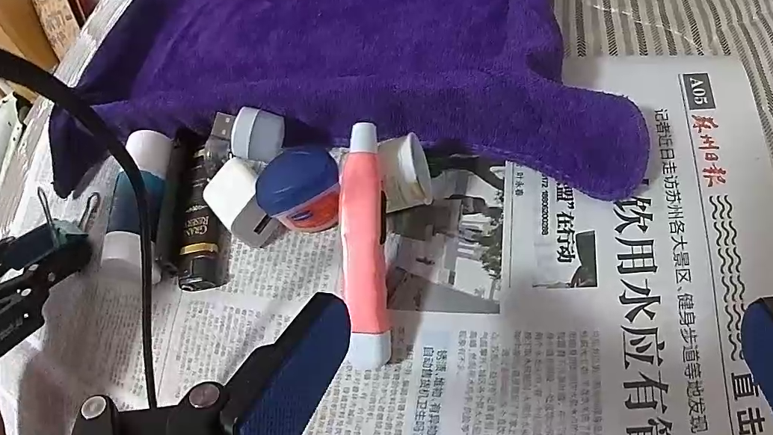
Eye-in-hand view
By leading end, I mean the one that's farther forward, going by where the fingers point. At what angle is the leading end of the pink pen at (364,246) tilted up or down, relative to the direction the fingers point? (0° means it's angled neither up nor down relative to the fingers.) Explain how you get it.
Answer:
Ends: upper (363,123); lower (374,369)
Axis, lower to upper (right, down, forward): (-0.02, -1.00, 0.03)
Fingers: (0.32, -0.36, 0.88)
Result: 67 deg up.
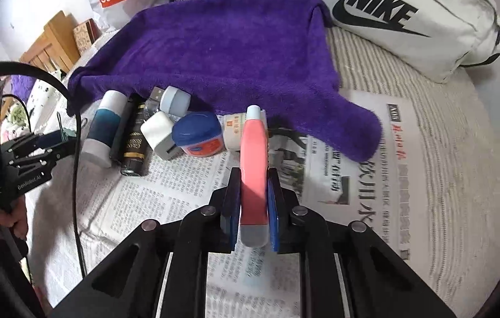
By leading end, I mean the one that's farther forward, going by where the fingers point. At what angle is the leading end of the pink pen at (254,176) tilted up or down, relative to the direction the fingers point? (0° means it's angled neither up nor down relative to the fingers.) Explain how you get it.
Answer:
Ends: upper (254,105); lower (255,247)
Axis, lower to upper (right, down, forward): (0.00, -0.97, 0.22)
Fingers: (0.02, -0.42, 0.91)
Result: 52 deg up.
